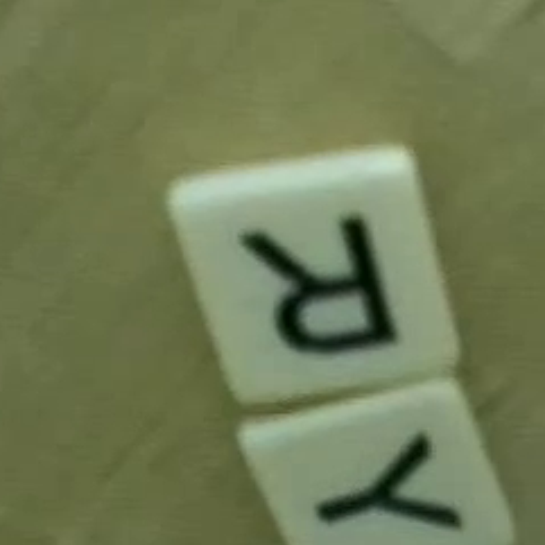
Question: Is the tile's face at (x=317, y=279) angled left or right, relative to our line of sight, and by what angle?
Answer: 5 degrees left

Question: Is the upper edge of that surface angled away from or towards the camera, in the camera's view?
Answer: towards

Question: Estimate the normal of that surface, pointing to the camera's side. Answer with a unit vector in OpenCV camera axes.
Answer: [-0.09, 0.41, -0.91]

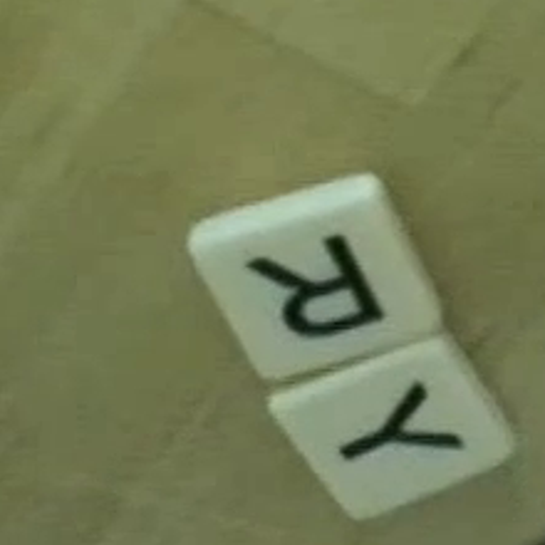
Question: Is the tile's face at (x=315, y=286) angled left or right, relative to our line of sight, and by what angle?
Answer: 9 degrees left

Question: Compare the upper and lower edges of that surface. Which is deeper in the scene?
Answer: lower

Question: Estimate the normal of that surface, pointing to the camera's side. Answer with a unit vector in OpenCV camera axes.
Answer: [-0.14, 0.58, -0.80]

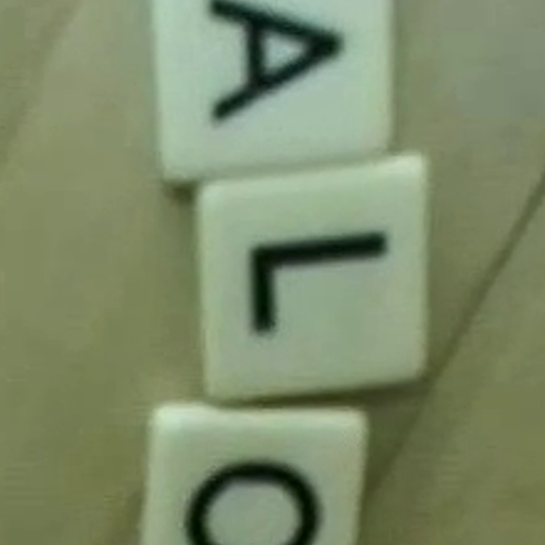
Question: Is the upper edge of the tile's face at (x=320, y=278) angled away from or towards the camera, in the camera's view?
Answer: towards

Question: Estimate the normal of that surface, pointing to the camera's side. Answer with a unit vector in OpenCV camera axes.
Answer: [0.20, 0.21, -0.96]

